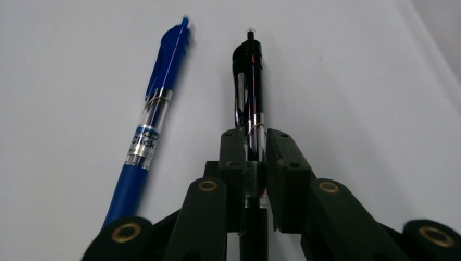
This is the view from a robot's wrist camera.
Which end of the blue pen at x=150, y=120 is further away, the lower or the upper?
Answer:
upper
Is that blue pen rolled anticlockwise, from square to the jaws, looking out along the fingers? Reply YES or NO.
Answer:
NO
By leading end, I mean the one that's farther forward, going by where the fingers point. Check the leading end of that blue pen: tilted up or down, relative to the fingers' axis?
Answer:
up
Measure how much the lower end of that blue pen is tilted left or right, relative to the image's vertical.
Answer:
17 degrees left
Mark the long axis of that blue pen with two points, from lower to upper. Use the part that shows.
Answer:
x=118, y=229 and x=182, y=16
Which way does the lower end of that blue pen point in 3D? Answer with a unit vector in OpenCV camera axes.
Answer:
x=-0.16, y=0.92, z=-0.35
